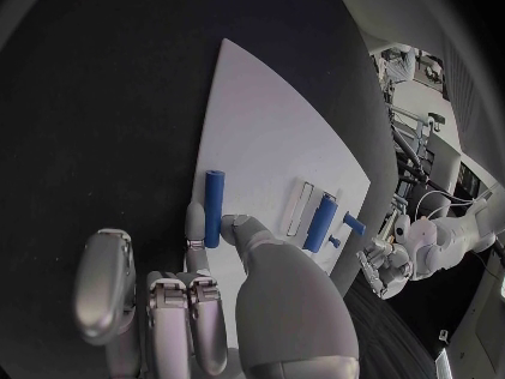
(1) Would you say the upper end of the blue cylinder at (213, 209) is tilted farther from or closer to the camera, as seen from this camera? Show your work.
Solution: Ends: upper (215, 170); lower (212, 247)
Axis, lower to upper (right, down, forward): (0.16, -0.95, -0.26)
Result: closer
